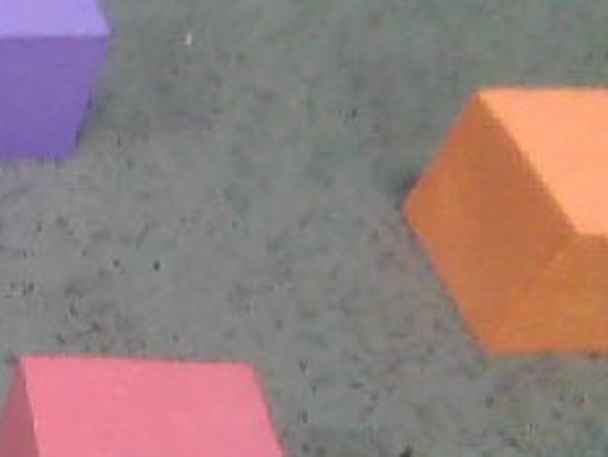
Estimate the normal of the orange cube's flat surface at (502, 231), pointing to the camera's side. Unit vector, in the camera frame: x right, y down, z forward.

(-0.89, 0.03, -0.46)

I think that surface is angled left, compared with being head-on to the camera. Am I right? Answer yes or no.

Yes.

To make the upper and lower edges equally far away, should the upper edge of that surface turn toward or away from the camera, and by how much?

Turn it 4 degrees away from the camera.

